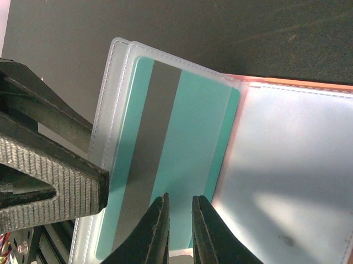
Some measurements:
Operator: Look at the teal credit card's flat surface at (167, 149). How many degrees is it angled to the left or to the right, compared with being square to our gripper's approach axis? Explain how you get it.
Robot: Normal (right, down, forward): [0.51, 0.25, -0.82]
Fingers: [0.01, -0.43, 0.90]
Result: Right by 32 deg.
